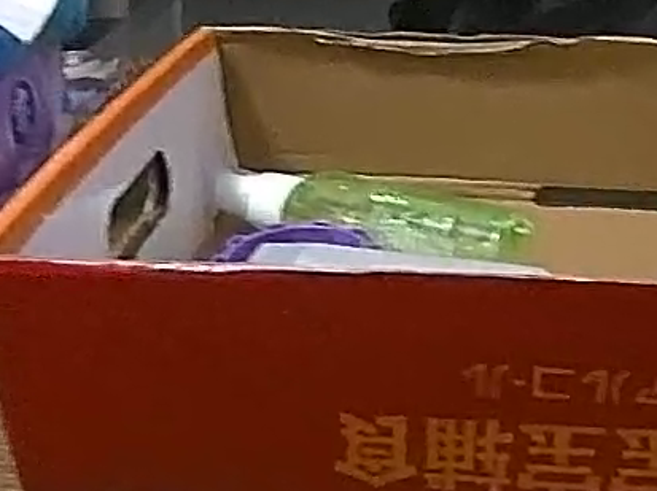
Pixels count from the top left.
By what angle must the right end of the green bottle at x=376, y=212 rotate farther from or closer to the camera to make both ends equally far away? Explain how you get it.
Ends: right x=532, y=242; left x=219, y=184
Axis, left to right (right, down, forward): (0.80, 0.17, -0.57)
Result: turn it 33° farther from the camera

